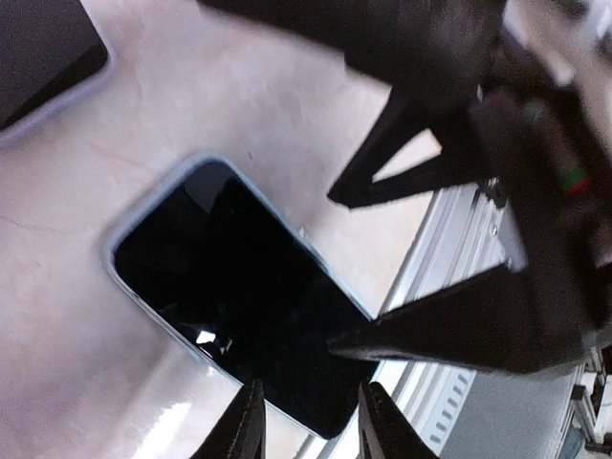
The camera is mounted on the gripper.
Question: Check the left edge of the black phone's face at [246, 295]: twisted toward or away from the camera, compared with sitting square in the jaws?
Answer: Toward.

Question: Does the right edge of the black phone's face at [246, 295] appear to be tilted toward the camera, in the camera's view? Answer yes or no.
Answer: No.

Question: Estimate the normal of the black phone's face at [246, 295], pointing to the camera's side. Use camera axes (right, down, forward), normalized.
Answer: [0.49, -0.11, -0.87]

